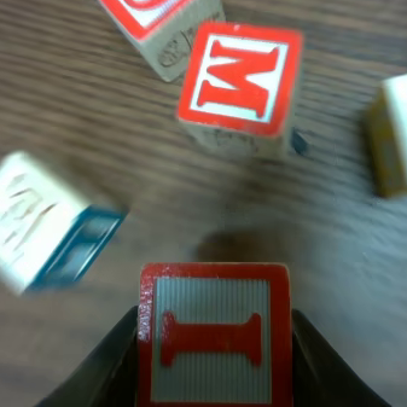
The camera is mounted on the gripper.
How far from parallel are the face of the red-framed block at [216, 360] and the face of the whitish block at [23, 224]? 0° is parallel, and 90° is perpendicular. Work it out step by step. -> Normal (right, down, forward): (-0.05, -0.14, -0.99)
Other normal: (-0.23, -0.11, -0.97)
Result: 10 degrees
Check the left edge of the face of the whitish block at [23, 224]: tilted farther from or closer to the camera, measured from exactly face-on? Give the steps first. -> Normal (right, down, forward): (-0.23, -0.11, -0.97)
Result: Farther from the camera
